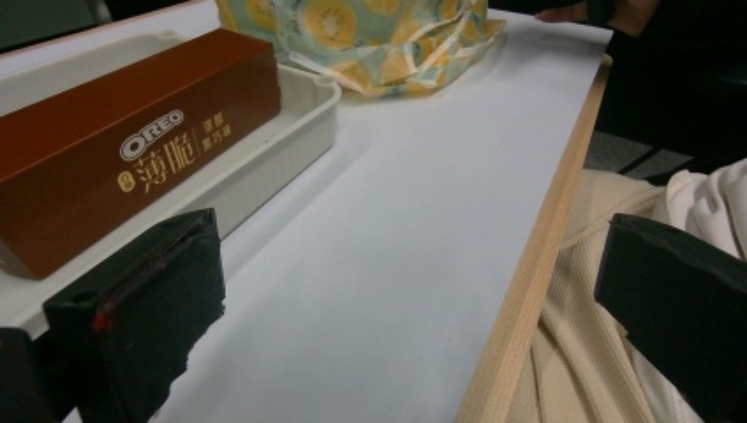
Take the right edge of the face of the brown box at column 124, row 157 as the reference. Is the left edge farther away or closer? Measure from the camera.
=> closer
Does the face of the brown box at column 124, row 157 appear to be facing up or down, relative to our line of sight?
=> down
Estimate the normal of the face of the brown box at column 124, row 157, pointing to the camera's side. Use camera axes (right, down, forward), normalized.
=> (0.88, 0.34, -0.34)
